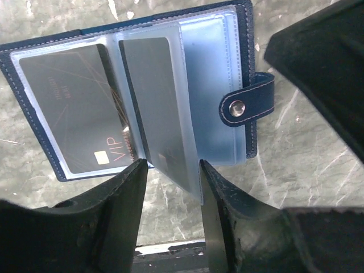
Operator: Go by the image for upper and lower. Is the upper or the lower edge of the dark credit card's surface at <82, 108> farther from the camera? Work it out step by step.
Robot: Normal (right, down, forward): [0.05, 0.44, -0.89]
Result: the lower edge
